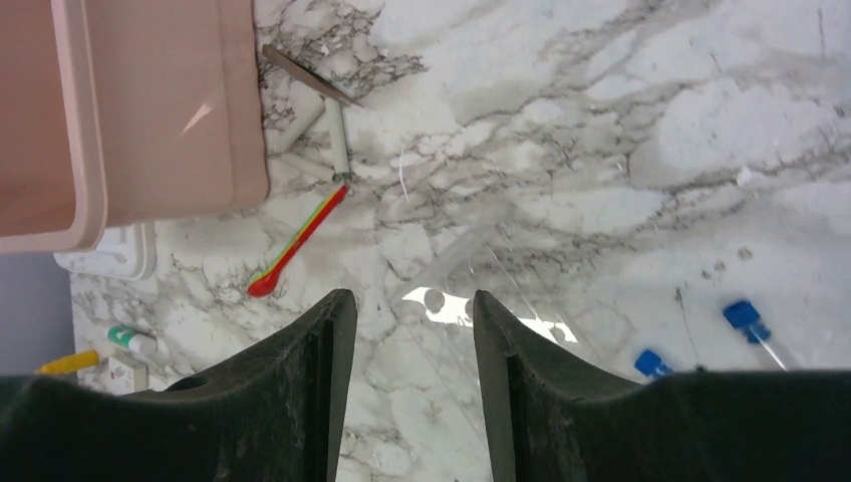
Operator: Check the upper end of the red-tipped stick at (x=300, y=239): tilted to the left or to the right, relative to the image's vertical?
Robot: Right
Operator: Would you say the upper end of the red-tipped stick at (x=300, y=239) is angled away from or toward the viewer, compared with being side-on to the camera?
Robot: Toward
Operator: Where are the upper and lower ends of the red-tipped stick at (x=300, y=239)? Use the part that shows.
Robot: (x=345, y=184) and (x=252, y=297)
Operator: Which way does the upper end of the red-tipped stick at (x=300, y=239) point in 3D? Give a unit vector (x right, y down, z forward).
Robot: x=0.65, y=-0.64, z=-0.41
